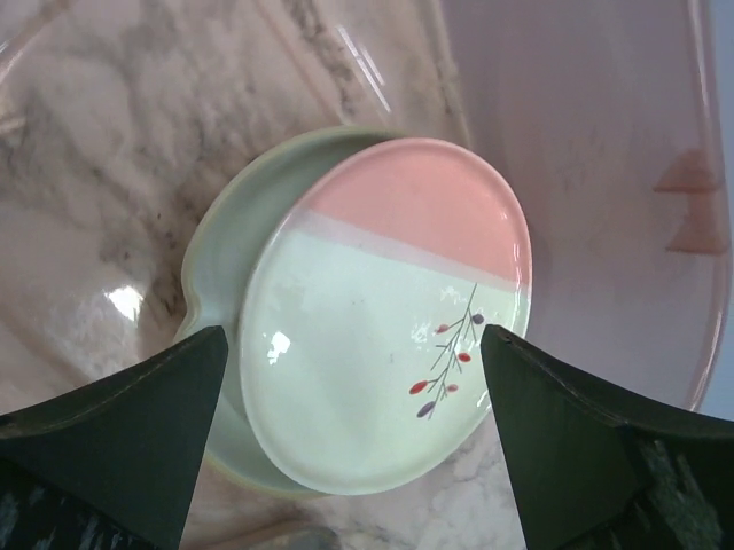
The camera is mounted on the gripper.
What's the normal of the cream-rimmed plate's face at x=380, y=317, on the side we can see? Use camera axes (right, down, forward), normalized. x=0.56, y=0.22, z=-0.80
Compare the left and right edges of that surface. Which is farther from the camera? Right.
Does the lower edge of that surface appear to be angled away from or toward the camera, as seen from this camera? Away.
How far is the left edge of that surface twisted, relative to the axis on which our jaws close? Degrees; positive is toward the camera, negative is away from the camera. 34
